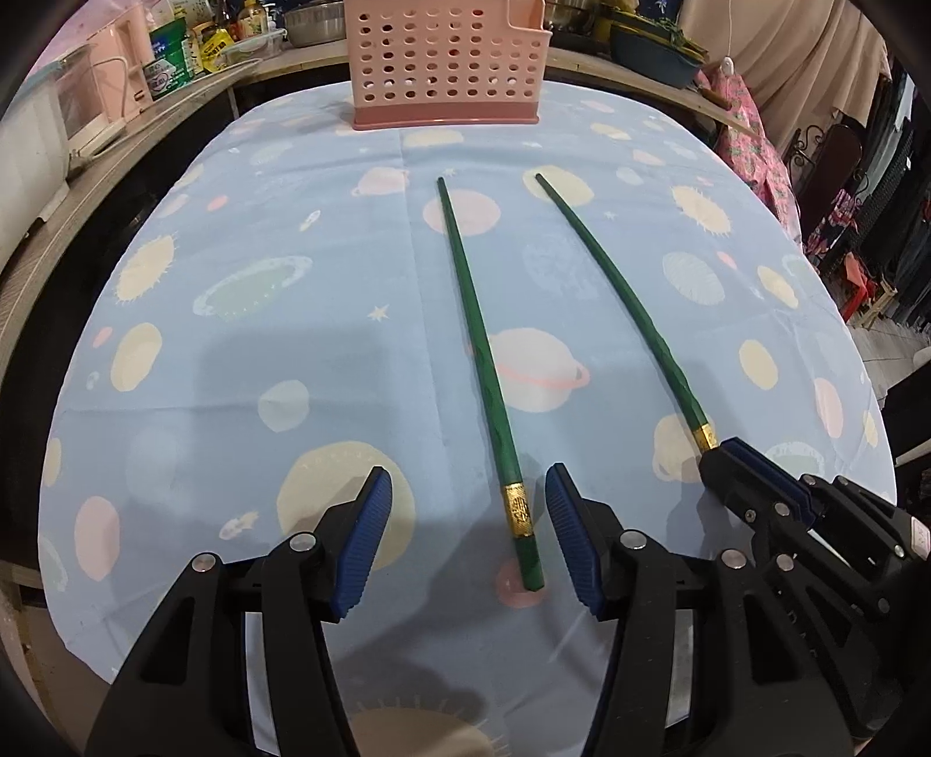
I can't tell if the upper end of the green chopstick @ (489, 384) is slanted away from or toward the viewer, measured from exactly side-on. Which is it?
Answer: Away.
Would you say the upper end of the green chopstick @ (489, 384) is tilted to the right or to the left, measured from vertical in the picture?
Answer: Left.
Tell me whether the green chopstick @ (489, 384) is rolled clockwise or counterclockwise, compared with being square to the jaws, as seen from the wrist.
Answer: CCW.
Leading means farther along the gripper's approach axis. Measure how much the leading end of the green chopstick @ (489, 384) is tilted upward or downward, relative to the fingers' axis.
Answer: 47° up.
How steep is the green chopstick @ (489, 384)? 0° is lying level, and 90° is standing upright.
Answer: 0°.
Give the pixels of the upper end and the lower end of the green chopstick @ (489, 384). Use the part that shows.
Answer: (439, 177) and (534, 591)
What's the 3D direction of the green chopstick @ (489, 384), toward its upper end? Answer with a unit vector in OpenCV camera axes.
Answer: (-0.17, -0.87, 0.46)
